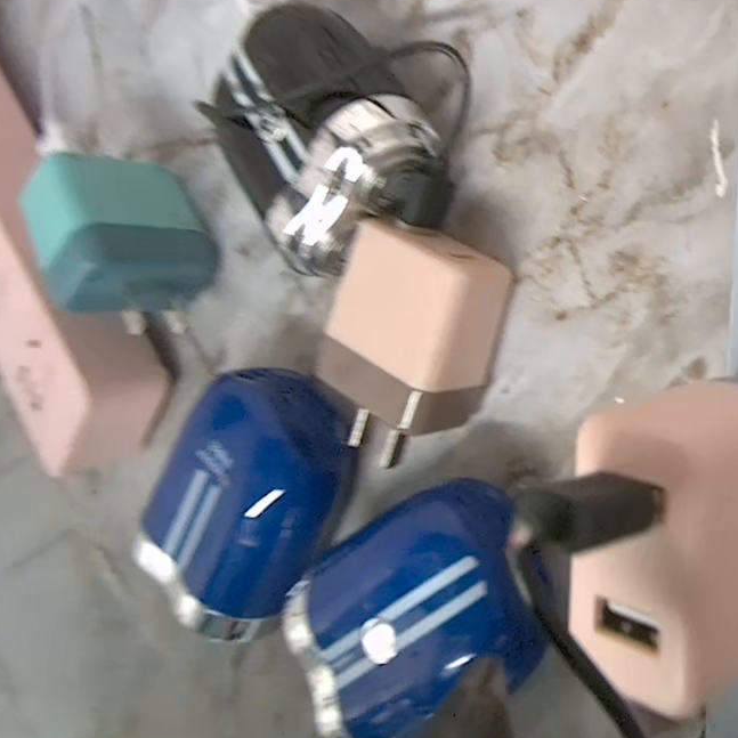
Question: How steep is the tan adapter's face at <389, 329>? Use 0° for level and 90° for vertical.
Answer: 2 deg.

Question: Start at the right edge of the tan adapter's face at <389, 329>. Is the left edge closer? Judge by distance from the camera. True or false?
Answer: False.

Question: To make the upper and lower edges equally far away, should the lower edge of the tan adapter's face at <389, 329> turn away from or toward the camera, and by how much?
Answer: Turn it 2 deg toward the camera.

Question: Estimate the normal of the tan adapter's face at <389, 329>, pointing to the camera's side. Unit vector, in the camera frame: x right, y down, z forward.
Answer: [-0.72, 0.07, -0.70]

